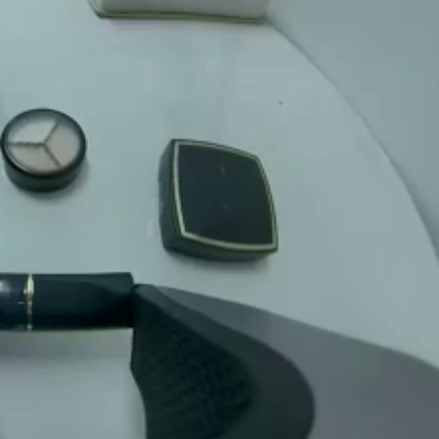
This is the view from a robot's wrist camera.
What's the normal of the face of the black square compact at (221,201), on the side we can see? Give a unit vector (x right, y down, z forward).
x=0.50, y=-0.37, z=-0.78

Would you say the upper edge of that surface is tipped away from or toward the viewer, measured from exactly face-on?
Away

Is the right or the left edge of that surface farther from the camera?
Right

